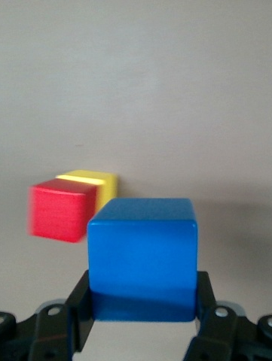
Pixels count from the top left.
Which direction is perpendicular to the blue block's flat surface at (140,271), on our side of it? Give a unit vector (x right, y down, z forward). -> [-0.13, 0.13, -0.98]
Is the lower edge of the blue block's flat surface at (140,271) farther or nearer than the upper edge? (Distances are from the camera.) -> farther
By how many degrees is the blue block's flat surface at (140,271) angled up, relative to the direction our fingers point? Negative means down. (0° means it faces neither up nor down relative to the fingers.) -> -1
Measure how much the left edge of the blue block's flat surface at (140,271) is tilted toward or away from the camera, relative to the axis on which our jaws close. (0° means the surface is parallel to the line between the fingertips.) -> away by 2 degrees
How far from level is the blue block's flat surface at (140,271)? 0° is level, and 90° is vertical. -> 6 degrees
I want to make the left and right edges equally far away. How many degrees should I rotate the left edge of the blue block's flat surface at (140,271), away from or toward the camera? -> turn it toward the camera by 7 degrees
